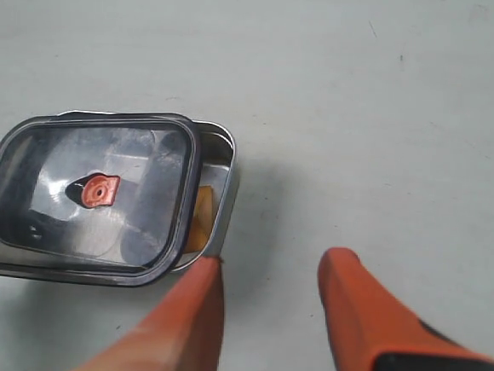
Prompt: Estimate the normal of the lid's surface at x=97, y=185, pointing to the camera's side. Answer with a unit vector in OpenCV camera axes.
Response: [-0.20, -0.46, -0.86]

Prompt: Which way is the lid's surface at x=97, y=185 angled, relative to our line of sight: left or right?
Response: Left.

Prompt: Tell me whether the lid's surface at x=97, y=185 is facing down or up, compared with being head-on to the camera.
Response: Up.

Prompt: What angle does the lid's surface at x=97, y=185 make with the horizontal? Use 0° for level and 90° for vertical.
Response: 1 degree.

